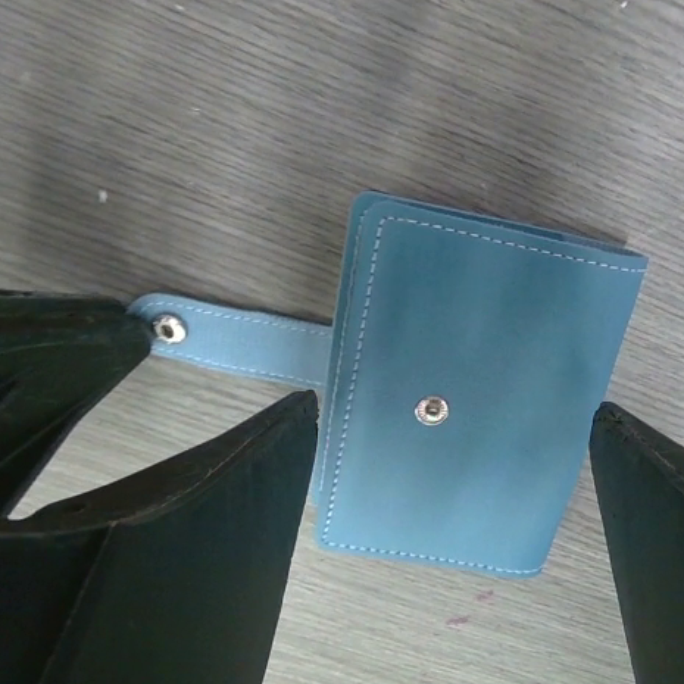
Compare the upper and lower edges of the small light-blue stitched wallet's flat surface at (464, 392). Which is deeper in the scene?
Lower.
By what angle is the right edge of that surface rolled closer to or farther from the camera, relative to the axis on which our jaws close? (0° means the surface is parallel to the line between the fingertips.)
2° farther.
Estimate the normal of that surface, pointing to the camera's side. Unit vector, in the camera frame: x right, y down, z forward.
x=-0.16, y=0.36, z=-0.92
